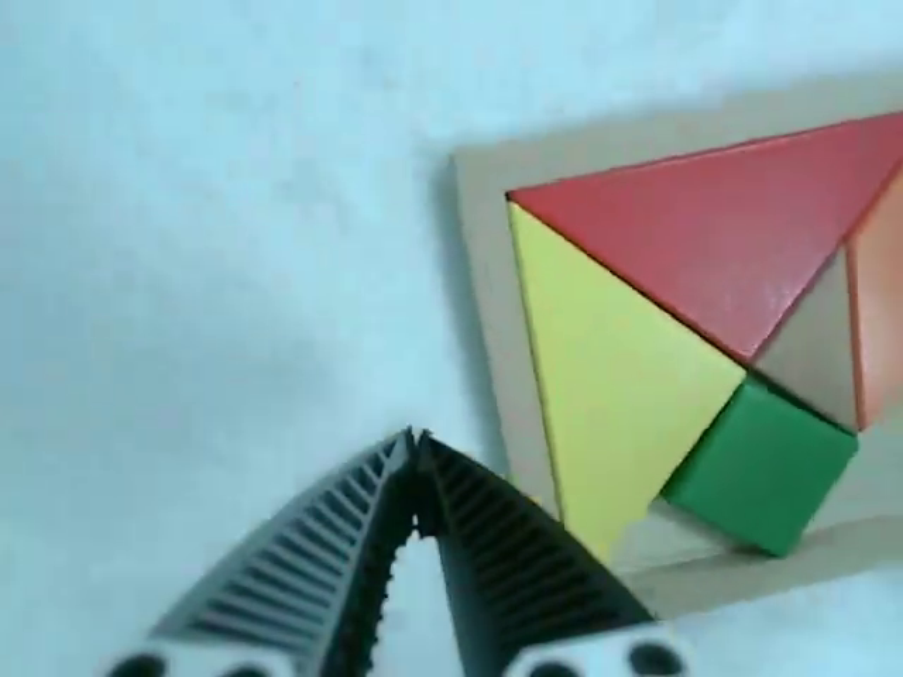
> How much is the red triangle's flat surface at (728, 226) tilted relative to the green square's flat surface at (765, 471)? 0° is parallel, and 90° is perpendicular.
1 degree
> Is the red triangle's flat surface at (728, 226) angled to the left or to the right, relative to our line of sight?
Right
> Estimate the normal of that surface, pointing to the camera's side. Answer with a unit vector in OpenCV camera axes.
(0.11, 0.26, -0.96)
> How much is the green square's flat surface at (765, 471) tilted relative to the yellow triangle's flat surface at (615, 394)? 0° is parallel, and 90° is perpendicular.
2 degrees
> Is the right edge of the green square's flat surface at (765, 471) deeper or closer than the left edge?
Deeper
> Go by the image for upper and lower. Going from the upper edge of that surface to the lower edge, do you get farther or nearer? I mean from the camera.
Farther
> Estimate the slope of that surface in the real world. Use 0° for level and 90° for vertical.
3 degrees
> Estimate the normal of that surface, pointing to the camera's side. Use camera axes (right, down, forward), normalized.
(0.12, 0.26, -0.96)
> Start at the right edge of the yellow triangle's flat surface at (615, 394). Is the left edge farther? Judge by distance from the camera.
No
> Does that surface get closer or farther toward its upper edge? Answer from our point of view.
Closer
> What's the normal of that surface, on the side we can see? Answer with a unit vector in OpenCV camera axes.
(0.09, 0.28, -0.96)
